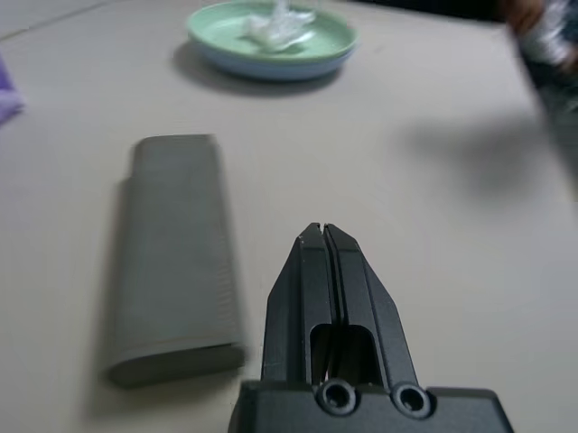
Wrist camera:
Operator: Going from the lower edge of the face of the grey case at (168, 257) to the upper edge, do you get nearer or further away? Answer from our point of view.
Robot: further away
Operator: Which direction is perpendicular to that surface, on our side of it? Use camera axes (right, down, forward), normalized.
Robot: (0.18, -0.70, -0.70)
